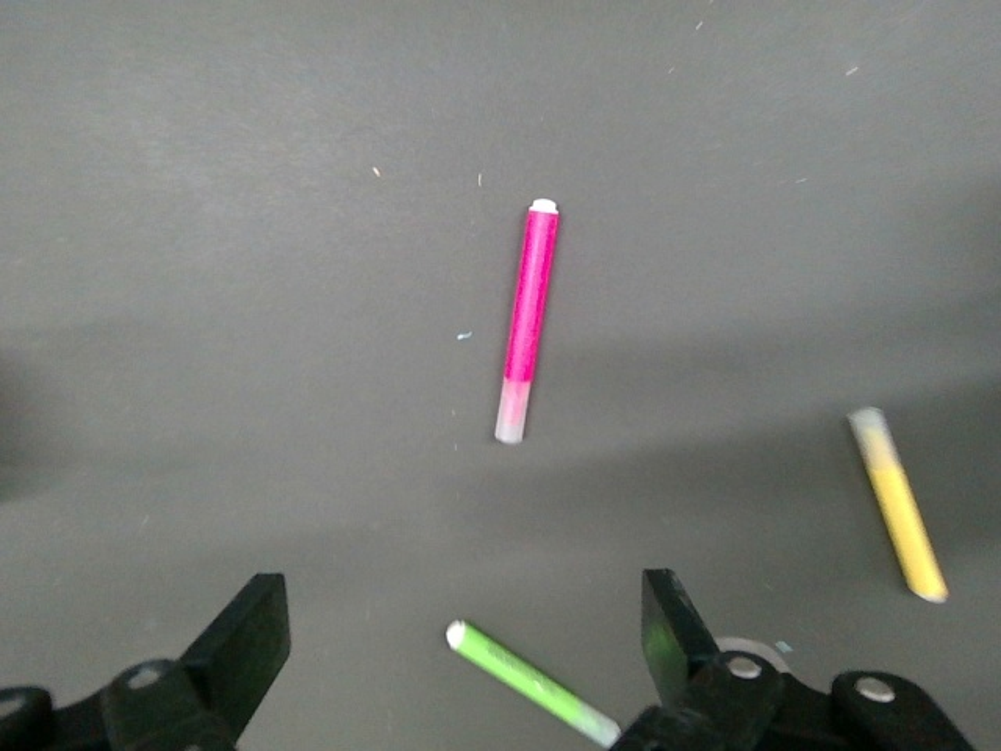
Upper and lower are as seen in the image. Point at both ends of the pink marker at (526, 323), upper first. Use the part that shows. (546, 199) and (506, 443)
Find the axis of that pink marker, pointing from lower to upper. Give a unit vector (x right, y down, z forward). x=0.15, y=-0.97, z=-0.20
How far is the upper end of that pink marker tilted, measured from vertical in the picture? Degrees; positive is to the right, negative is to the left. 9
